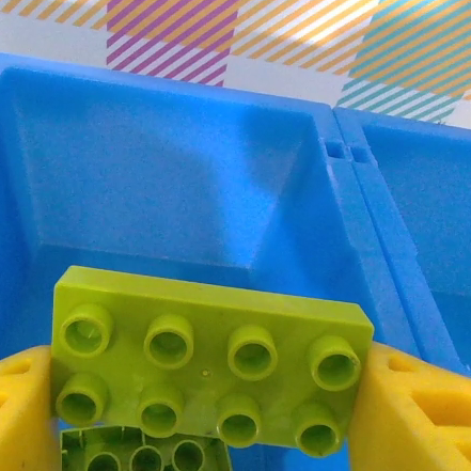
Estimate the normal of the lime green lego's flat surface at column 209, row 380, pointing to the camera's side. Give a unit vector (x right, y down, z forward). [0.08, 0.24, -0.97]
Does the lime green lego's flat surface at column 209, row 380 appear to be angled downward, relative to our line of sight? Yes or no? yes
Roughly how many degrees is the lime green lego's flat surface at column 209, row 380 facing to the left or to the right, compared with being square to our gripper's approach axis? 0 degrees
